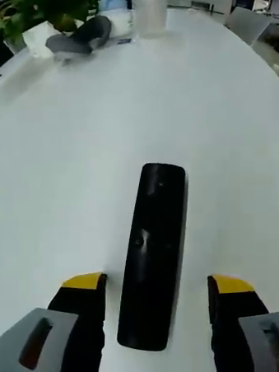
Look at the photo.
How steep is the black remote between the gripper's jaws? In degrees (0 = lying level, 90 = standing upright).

6 deg.

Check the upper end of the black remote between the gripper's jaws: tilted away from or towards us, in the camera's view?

Away.

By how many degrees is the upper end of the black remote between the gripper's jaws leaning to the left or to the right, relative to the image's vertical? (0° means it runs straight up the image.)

7 deg right.

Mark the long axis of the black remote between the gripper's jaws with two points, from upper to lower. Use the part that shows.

column 163, row 163 and column 141, row 349

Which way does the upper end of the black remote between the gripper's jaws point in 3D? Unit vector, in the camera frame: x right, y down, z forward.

x=0.16, y=-0.86, z=0.49

